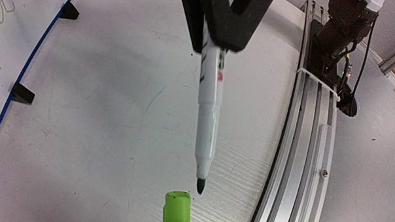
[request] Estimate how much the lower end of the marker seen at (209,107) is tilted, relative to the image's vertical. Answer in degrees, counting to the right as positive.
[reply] -5
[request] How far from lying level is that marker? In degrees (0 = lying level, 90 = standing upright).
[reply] 23°
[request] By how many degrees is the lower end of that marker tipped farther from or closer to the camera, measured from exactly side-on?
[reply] 8° closer to the camera
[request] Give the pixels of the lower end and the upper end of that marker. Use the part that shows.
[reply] (200,193) and (214,21)
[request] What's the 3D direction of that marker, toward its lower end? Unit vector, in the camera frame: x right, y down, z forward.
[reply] (-0.09, 0.99, -0.11)
